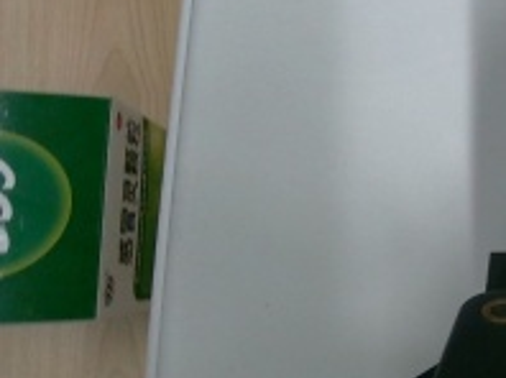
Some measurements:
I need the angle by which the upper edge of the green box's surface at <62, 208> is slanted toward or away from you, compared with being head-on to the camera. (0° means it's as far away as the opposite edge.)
away by 6°

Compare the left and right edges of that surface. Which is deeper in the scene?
left

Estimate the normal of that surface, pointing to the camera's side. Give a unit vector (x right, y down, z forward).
(-0.15, -0.12, -0.98)

